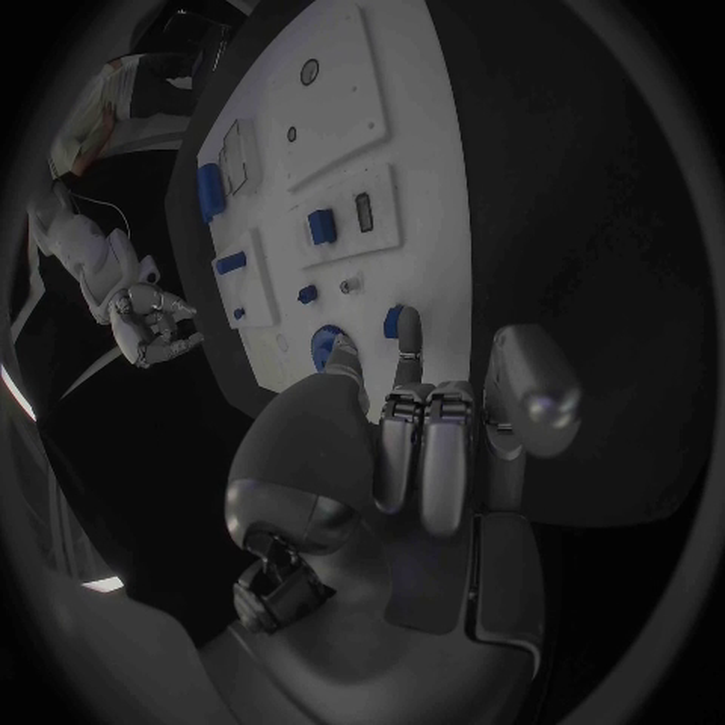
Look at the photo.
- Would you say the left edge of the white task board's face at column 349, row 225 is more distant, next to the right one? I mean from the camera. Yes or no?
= Yes.
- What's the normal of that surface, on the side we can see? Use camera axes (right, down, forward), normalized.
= (-0.51, 0.51, -0.69)
